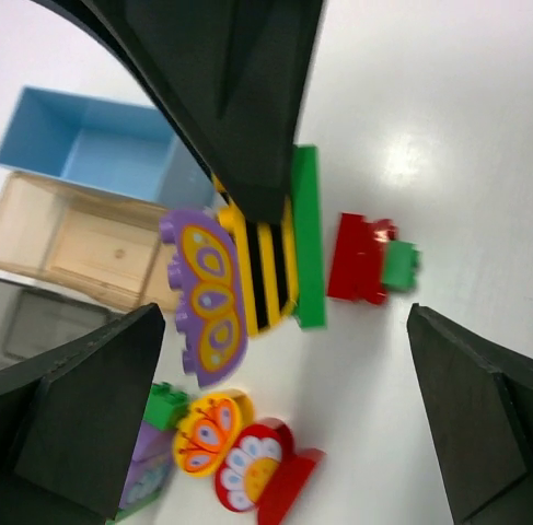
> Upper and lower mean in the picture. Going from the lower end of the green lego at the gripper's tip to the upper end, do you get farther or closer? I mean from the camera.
Closer.
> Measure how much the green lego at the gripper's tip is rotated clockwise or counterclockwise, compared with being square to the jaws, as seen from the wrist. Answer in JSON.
{"direction": "CCW", "degrees": 3}
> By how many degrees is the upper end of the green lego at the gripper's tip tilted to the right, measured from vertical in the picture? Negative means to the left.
-3
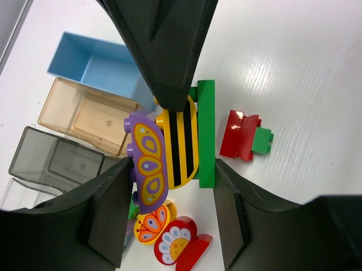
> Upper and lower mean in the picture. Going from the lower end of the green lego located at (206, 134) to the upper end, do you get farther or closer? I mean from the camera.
Closer.
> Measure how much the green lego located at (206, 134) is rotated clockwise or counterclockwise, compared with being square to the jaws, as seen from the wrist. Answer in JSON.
{"direction": "CCW", "degrees": 1}
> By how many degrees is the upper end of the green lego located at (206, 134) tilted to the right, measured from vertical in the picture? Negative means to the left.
0
